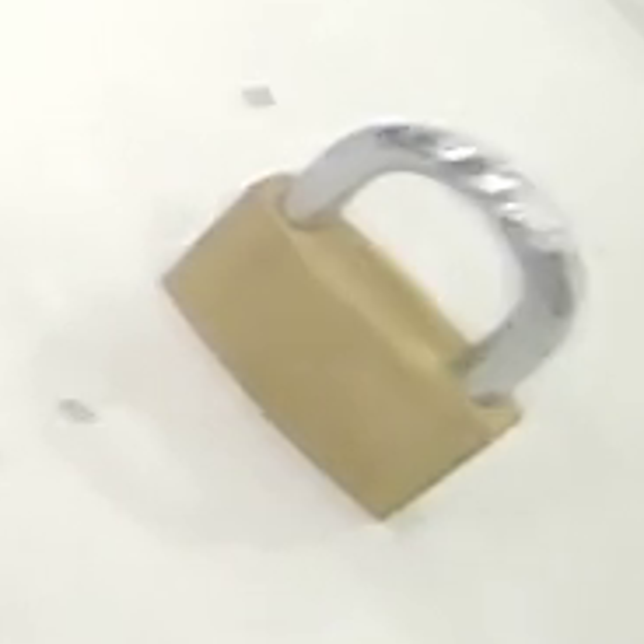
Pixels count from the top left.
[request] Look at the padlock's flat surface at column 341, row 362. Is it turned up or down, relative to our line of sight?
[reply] Down
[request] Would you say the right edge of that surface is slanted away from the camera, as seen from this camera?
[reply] No
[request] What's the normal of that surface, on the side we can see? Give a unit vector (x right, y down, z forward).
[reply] x=-0.57, y=0.43, z=-0.70
